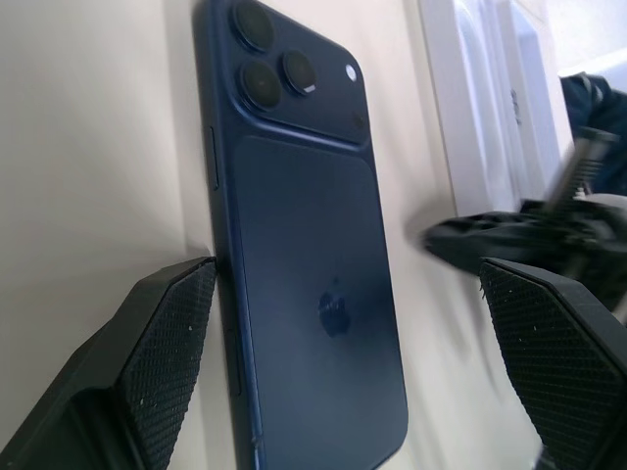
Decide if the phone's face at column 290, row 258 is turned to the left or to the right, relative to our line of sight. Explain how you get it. Normal (right, down, forward): x=0.76, y=-0.13, z=-0.63
Result: right
